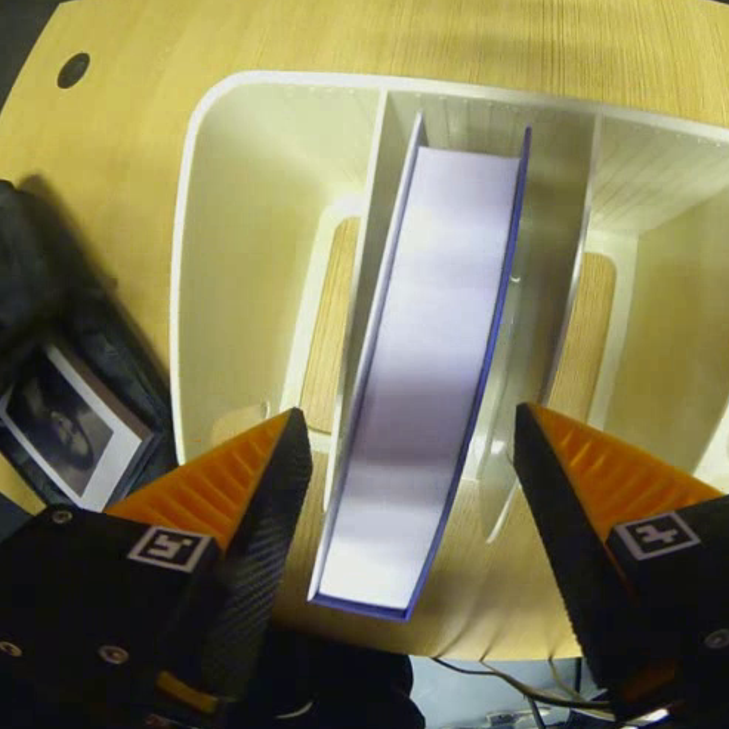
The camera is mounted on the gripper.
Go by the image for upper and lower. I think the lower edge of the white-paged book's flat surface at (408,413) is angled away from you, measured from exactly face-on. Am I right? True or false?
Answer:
true
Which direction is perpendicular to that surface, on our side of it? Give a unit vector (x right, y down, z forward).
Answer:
x=-0.20, y=0.12, z=-0.97
